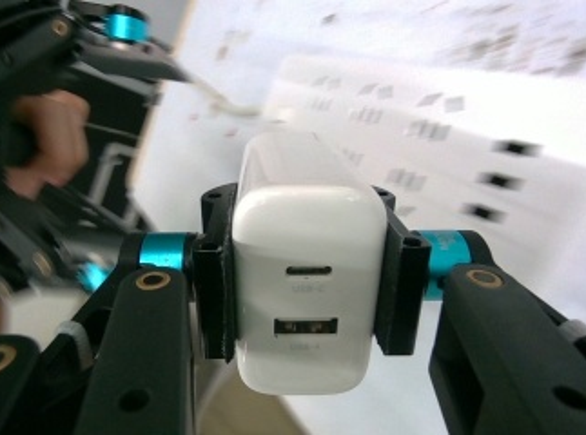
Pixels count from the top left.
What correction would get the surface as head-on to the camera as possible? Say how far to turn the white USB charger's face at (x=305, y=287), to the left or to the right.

Turn it to the left by 7 degrees.

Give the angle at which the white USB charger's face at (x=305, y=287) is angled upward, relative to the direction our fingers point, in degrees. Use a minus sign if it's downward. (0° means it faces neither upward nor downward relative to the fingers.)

-2

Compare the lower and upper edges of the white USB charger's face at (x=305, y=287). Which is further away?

The lower edge.

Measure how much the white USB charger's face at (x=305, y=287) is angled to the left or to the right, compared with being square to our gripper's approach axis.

To the left by 1 degree.

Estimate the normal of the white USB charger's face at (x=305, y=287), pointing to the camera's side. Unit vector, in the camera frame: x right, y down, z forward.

x=0.08, y=0.33, z=-0.94

